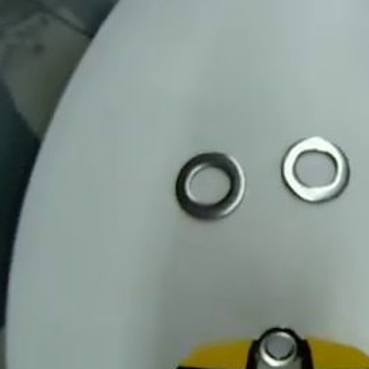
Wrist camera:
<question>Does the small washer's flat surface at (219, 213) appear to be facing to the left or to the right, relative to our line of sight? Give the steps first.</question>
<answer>Normal (right, down, forward): (-0.26, -0.36, -0.90)
Result: left</answer>
